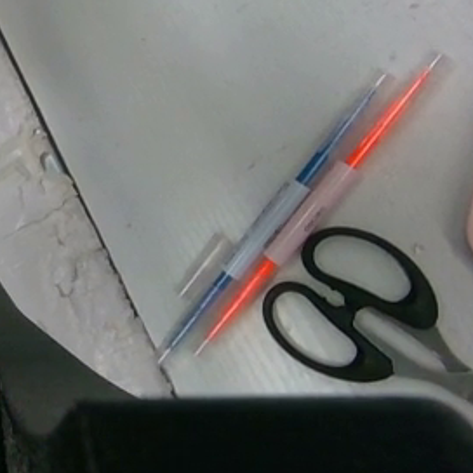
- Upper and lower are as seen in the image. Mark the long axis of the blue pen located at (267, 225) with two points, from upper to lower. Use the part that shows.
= (384, 75) and (159, 361)
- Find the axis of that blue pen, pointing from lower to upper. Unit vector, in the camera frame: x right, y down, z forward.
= [0.59, -0.80, -0.15]
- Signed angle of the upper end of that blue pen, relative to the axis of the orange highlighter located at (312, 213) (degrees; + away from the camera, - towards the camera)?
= 0
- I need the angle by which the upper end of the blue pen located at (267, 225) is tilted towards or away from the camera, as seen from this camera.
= Towards by 7 degrees
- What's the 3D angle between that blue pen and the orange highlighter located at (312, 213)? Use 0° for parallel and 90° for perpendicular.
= 0 degrees
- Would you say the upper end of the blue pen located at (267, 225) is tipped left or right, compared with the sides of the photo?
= Right
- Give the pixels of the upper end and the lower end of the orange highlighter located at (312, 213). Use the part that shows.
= (441, 54) and (196, 354)
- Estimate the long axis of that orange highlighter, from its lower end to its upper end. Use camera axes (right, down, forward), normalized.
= [0.59, -0.79, -0.15]
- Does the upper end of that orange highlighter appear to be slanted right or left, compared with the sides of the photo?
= Right
